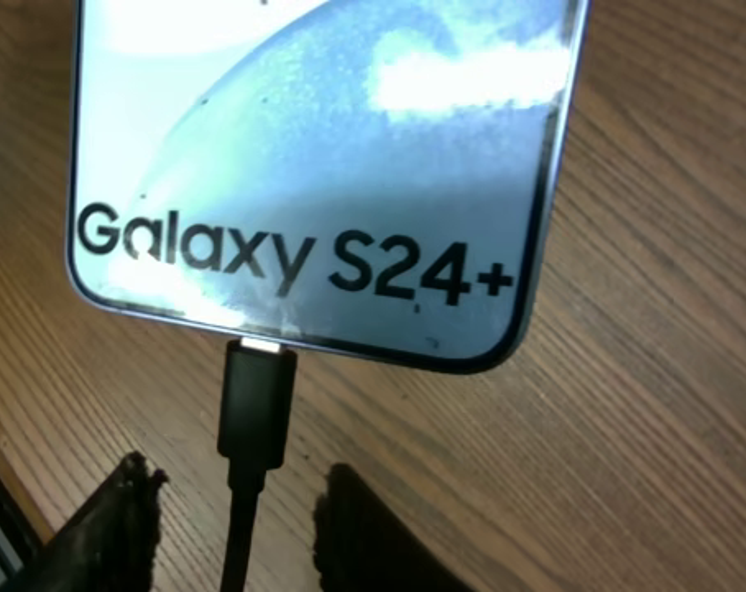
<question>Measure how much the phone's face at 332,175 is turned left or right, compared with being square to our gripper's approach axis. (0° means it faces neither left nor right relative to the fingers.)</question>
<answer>Left by 17 degrees</answer>
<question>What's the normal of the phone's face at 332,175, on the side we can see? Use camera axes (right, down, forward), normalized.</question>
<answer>x=-0.05, y=0.10, z=-0.99</answer>
